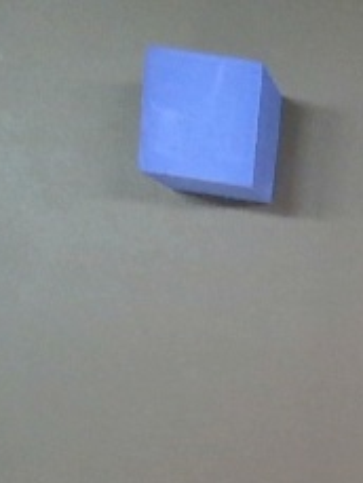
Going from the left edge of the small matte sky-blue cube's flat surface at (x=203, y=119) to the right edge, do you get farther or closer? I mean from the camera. closer
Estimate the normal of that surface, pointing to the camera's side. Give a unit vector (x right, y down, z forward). x=-0.27, y=-0.06, z=-0.96
